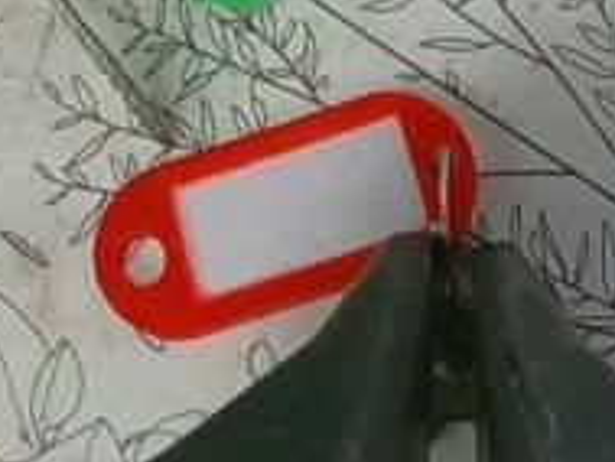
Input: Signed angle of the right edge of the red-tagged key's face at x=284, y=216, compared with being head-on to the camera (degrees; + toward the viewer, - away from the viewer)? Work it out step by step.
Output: Normal (right, down, forward): [-0.19, -0.06, -0.98]
Result: 12
